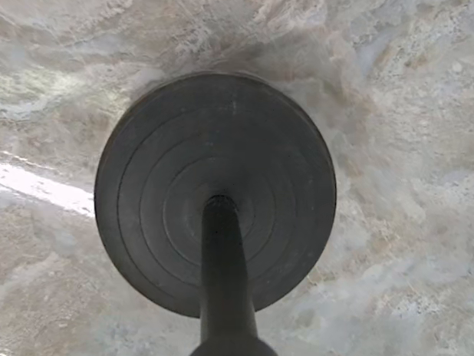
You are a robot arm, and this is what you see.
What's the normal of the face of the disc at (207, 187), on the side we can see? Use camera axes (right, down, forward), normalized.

[0.11, 0.20, -0.97]

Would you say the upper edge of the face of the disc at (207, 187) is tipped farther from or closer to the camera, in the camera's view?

closer

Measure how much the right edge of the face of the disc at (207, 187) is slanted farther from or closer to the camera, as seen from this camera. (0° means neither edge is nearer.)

farther by 3 degrees

